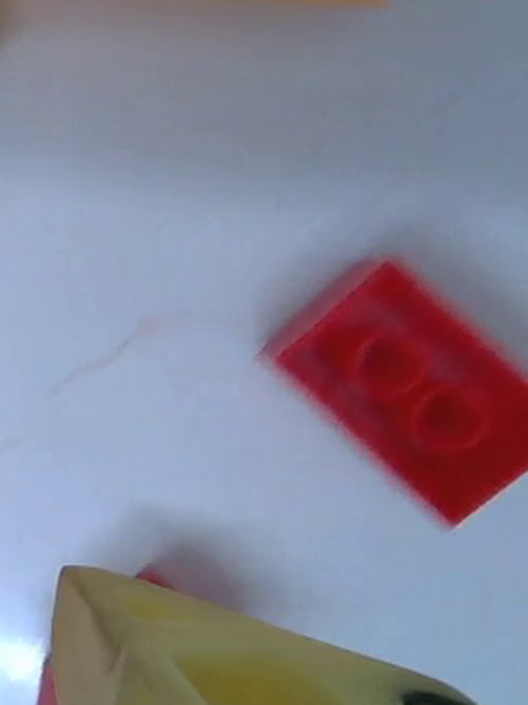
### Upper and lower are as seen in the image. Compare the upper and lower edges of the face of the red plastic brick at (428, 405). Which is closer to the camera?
Upper.

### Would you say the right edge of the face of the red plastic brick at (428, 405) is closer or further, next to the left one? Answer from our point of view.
Further.

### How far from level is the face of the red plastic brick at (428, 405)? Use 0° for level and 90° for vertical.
3°.

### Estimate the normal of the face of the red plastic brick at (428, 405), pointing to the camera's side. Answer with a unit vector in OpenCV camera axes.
x=0.12, y=0.09, z=-0.99

